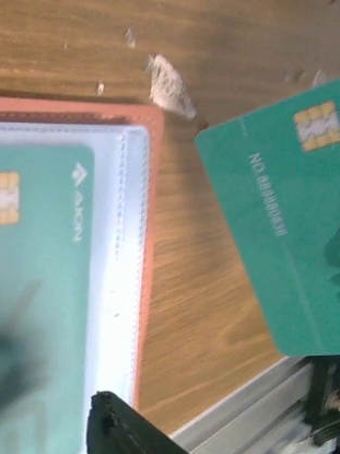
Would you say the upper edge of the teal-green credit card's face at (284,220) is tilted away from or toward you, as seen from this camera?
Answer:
Toward
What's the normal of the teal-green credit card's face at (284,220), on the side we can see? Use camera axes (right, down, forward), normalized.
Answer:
[-0.22, 0.47, -0.85]
